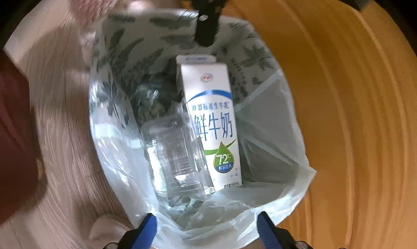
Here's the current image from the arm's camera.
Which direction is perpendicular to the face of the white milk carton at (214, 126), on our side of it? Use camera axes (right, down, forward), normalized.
(0.40, -0.11, -0.91)
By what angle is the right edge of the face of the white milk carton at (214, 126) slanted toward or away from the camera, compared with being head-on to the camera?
26° away from the camera.
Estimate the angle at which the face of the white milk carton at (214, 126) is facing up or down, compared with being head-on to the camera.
6° up.
